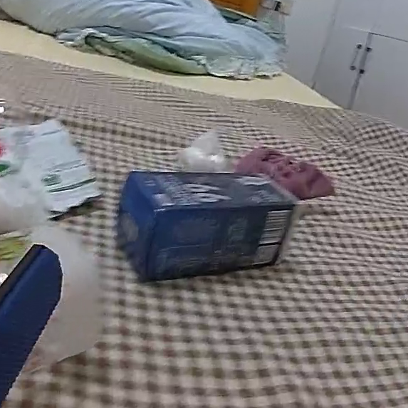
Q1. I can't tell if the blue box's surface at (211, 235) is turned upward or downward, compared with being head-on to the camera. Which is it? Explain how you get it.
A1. Normal (right, down, forward): (0.48, 0.42, -0.77)
Result: down

